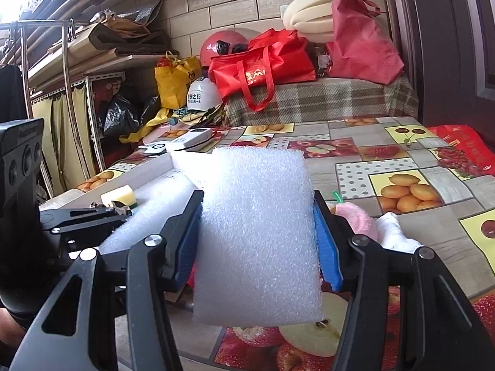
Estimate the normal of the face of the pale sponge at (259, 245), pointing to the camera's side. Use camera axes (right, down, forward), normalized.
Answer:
(0.00, -0.45, -0.89)
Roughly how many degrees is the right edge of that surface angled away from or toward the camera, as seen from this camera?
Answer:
3 deg away
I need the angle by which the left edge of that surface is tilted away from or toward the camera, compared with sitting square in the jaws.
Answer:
2 deg toward
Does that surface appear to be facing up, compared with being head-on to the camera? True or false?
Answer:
true
